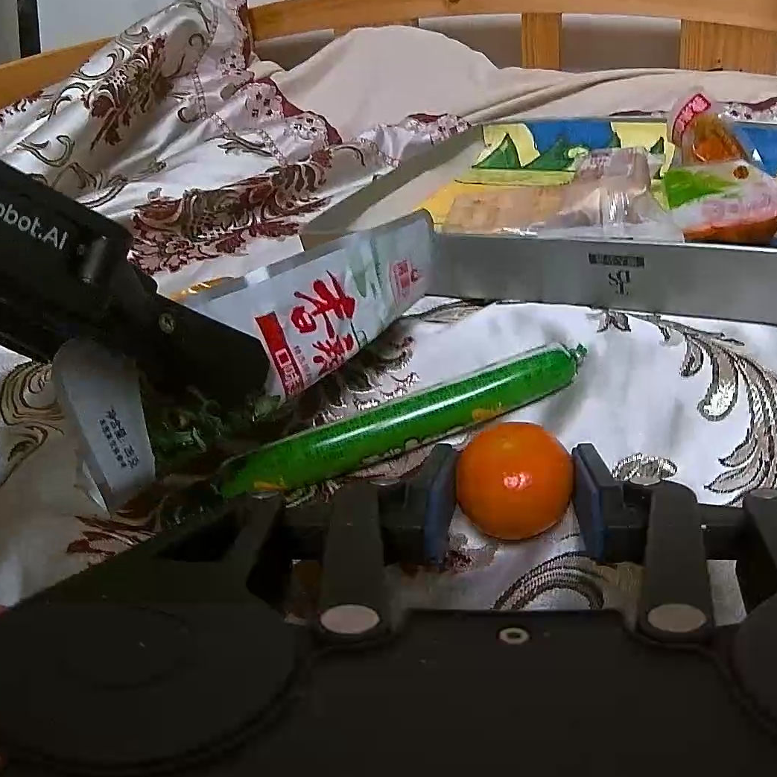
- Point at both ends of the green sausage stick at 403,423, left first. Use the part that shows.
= 220,487 and 587,353
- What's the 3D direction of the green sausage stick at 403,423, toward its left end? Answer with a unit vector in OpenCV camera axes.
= x=-0.94, y=0.33, z=-0.07
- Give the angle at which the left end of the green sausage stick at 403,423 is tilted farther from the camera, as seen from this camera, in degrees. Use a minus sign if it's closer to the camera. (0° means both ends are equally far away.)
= -5
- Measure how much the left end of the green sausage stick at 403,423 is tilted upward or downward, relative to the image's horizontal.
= Down by 20 deg.
